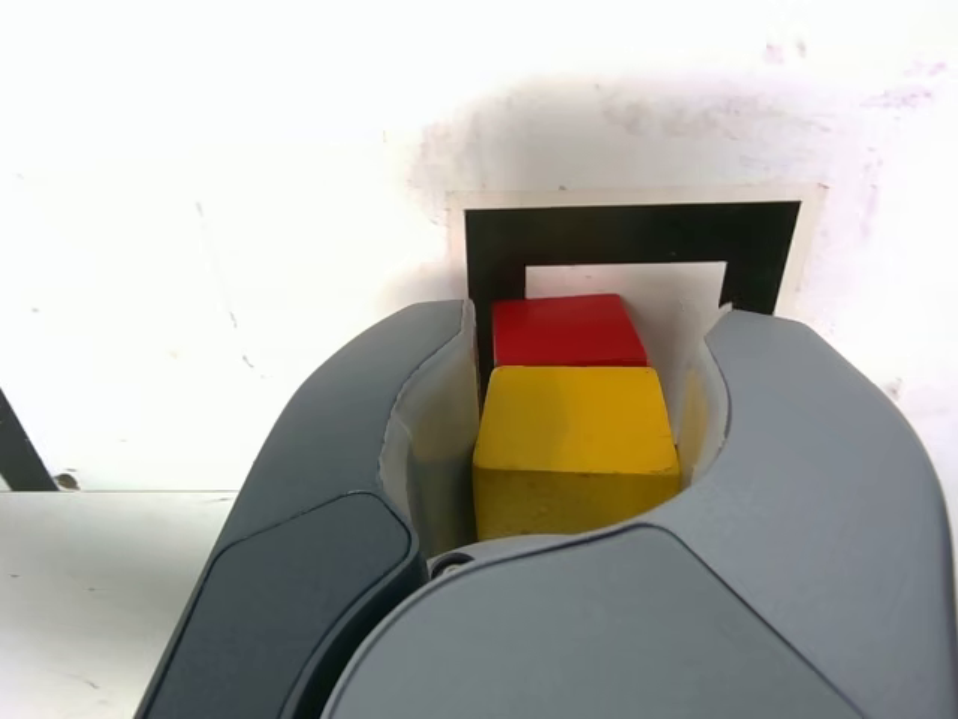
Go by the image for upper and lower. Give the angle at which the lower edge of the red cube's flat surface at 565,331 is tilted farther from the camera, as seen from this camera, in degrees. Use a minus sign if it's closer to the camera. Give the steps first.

Normal (right, down, forward): x=-0.05, y=-0.84, z=-0.54
Result: -60

